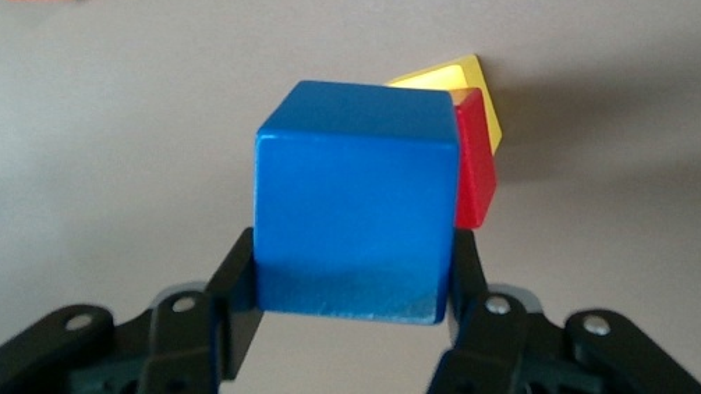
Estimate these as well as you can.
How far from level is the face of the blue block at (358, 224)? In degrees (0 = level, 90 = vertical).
14 degrees
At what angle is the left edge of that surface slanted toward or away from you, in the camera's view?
7 degrees away
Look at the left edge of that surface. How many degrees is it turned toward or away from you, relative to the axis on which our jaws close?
3 degrees away
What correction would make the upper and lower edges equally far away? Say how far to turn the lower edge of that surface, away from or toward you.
Turn it 23 degrees toward me
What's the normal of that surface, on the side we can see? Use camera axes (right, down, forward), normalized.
x=-0.13, y=0.34, z=-0.93
